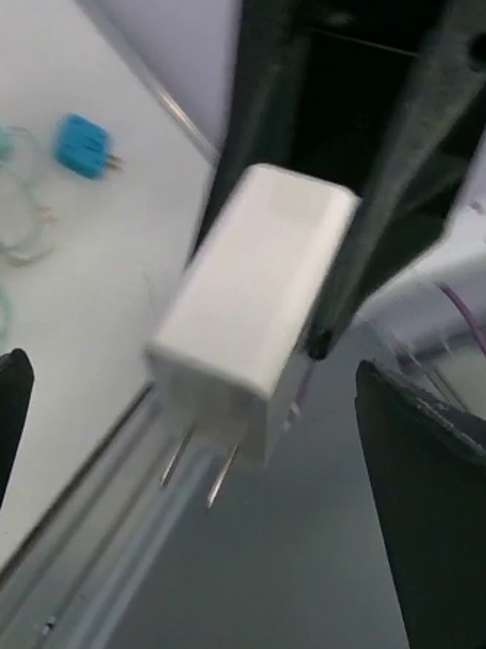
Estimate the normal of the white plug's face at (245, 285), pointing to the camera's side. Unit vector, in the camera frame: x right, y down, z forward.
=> (-0.03, -0.48, -0.88)
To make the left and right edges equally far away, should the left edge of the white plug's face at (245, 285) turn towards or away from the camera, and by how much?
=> turn it towards the camera by 2 deg
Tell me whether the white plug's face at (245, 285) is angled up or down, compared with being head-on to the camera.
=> up
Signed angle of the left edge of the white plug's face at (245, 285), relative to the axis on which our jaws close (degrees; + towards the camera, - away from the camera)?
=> -4
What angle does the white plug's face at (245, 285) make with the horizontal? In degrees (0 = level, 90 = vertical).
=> 44 deg
